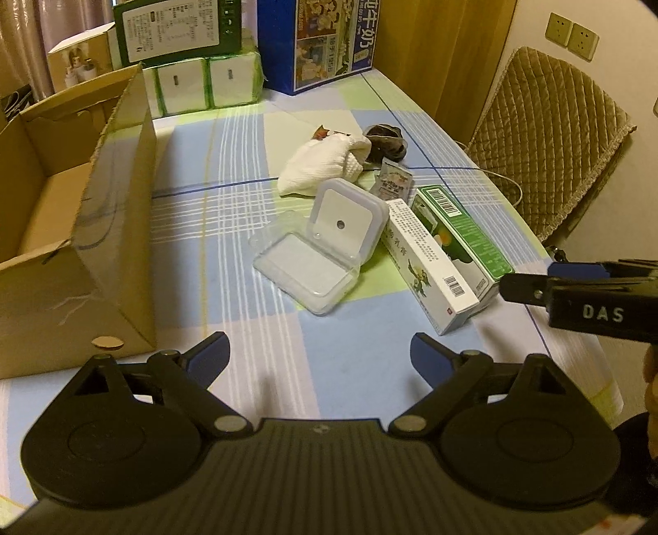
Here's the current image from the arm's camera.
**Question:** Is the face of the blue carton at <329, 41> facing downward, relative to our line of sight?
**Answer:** Yes

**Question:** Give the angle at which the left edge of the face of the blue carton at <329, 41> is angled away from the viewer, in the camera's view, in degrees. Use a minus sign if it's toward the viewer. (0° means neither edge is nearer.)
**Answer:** -53

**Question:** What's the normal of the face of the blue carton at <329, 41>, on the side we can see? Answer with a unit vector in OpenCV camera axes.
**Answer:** (0.78, 0.53, -0.32)

